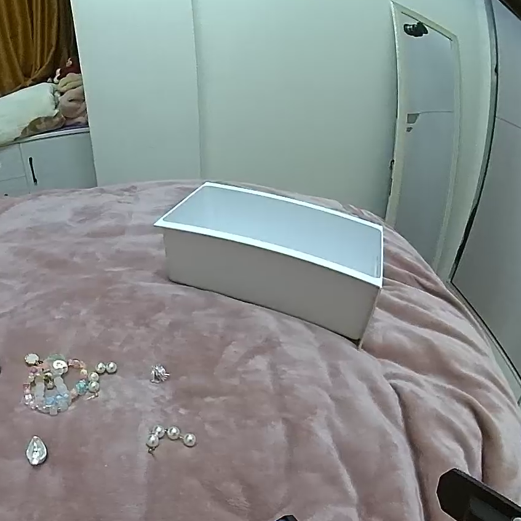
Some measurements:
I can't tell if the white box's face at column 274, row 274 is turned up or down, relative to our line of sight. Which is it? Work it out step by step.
Normal (right, down, forward): [-0.31, 0.55, -0.78]
Result: Down
